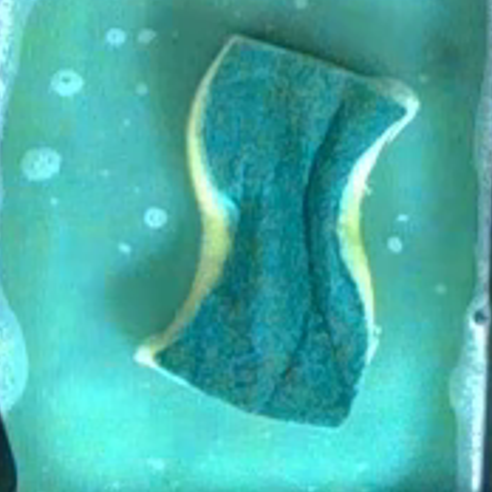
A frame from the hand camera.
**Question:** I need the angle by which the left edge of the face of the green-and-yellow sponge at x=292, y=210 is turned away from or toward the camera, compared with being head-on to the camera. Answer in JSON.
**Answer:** {"direction": "toward", "degrees": 5}

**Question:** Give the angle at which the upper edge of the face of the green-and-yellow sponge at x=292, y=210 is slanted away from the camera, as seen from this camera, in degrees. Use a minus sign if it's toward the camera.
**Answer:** -2

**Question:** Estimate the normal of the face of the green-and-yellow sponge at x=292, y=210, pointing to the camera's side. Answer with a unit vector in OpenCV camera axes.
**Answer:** x=0.04, y=0.08, z=-1.00

